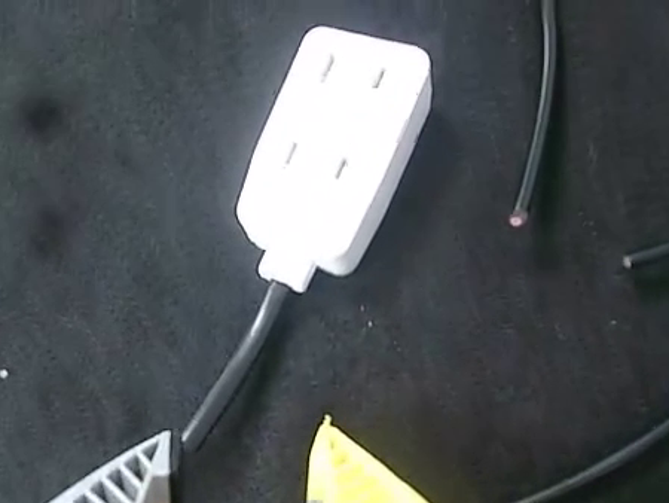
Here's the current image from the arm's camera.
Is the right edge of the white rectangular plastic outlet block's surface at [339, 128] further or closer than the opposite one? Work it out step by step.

Normal (right, down, forward): [-0.14, -0.25, -0.96]
Result: closer

